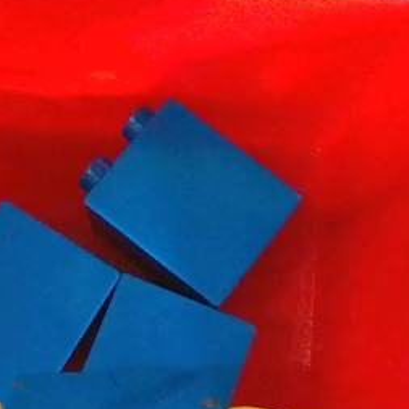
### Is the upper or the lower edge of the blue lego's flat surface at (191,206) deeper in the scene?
The upper edge

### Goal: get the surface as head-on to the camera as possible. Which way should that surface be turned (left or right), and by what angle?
Turn it 5° left

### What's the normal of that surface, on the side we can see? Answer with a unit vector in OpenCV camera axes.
[0.10, -0.22, -0.97]

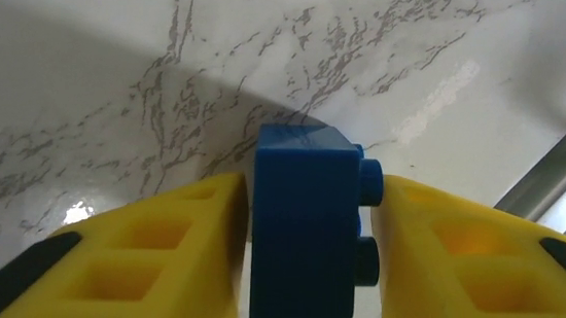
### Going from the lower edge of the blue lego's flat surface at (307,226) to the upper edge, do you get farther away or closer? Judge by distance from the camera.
Closer

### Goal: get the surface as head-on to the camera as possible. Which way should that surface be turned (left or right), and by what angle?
Turn it 5° left

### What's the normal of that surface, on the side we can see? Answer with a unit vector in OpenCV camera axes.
[0.02, 0.25, -0.97]

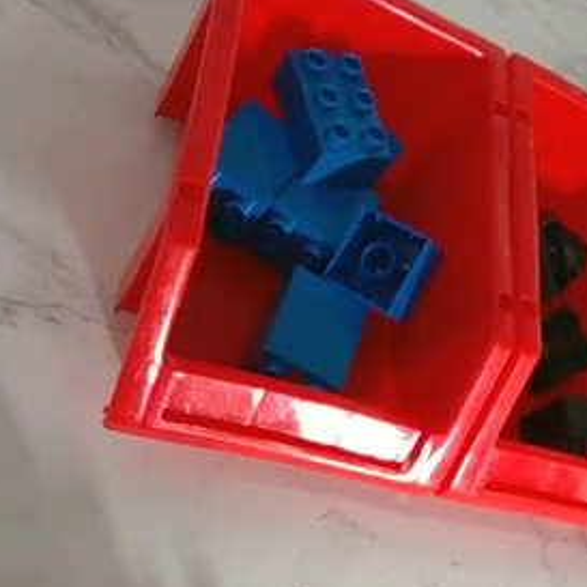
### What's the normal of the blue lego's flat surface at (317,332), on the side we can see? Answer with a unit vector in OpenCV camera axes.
[0.37, -0.43, -0.82]

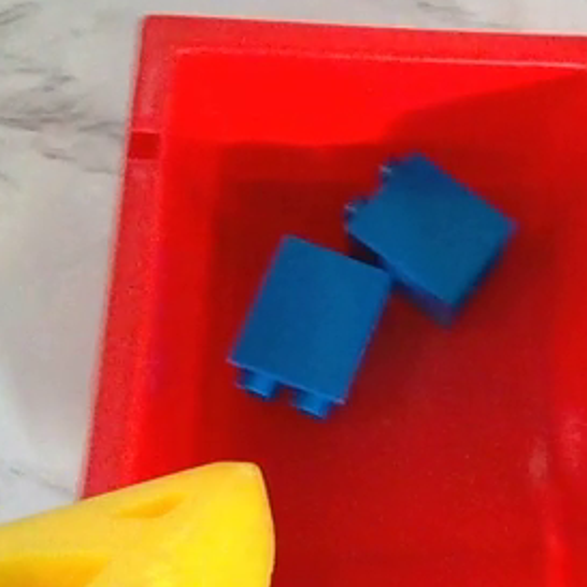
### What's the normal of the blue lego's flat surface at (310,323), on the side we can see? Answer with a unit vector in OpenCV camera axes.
[-0.11, -0.23, -0.97]

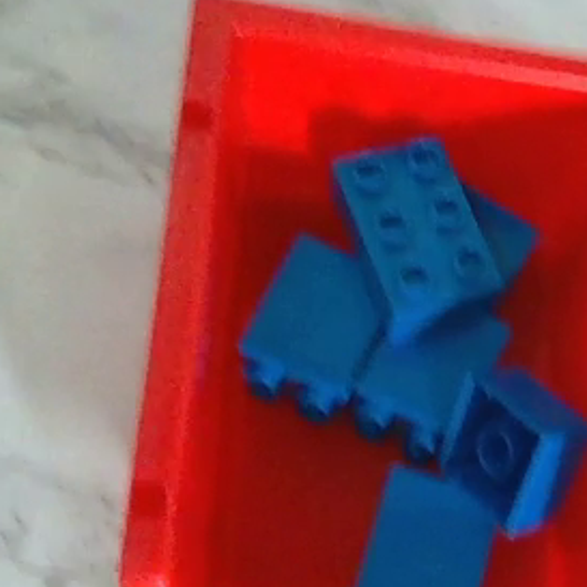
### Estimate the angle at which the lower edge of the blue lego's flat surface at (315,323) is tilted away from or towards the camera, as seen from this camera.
20° towards the camera

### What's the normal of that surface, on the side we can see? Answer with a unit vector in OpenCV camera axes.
[-0.02, -0.37, -0.93]

